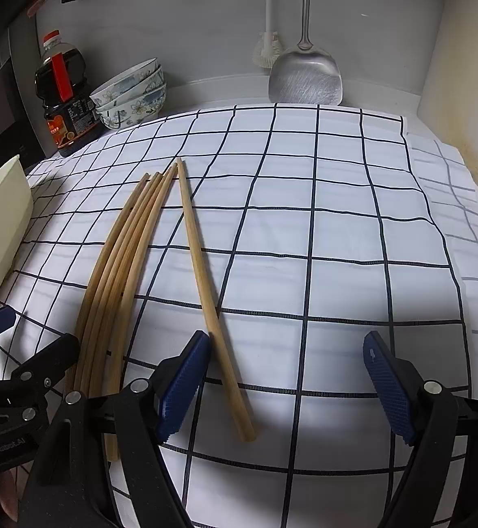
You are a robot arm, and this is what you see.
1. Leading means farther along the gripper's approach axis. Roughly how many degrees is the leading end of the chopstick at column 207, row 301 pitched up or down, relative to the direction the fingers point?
Up by 43 deg
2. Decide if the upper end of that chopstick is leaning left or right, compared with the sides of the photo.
Left
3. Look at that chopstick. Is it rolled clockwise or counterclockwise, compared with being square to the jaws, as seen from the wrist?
Counterclockwise
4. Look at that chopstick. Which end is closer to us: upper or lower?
The lower end
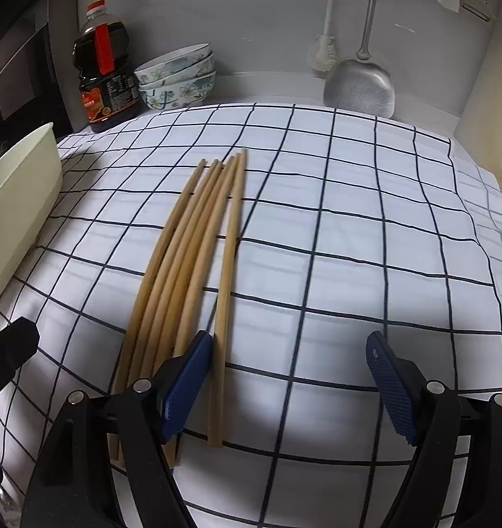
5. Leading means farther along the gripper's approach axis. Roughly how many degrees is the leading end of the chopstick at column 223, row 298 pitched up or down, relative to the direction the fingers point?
Up by 44 deg
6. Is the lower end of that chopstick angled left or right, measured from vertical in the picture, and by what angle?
Left by 6 deg
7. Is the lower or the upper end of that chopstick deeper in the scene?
The upper end
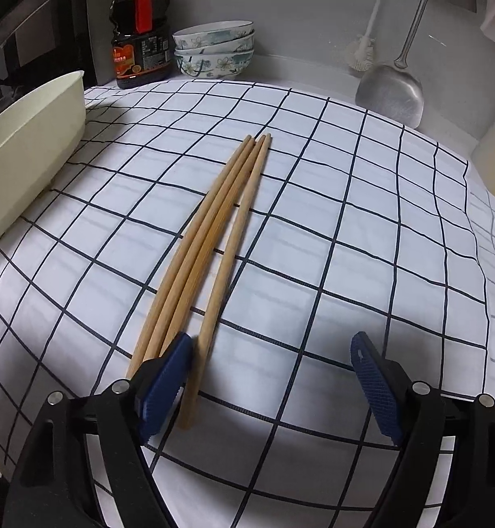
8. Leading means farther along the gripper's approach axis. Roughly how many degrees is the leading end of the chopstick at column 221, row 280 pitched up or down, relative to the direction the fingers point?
Up by 46 deg
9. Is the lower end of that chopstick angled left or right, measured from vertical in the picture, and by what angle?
Left by 16 deg
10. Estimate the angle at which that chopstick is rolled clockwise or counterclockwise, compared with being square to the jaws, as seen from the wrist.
Clockwise by 13 deg
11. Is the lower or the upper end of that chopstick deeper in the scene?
The upper end
